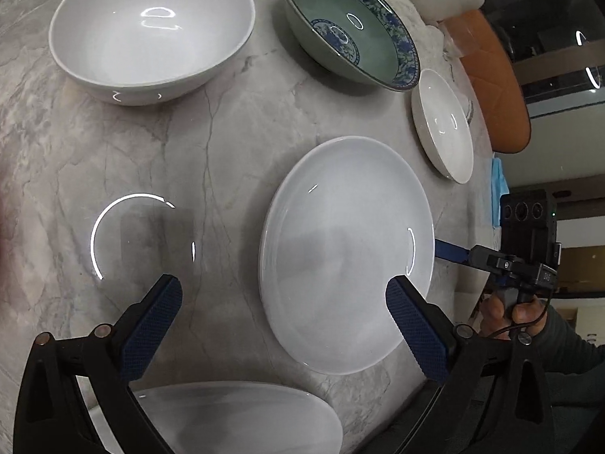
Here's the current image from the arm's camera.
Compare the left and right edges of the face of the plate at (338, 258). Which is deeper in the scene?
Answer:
The right edge
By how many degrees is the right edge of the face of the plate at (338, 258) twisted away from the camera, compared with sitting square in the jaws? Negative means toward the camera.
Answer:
29
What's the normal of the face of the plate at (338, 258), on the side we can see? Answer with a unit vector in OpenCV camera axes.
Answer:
(0.55, -0.01, -0.83)
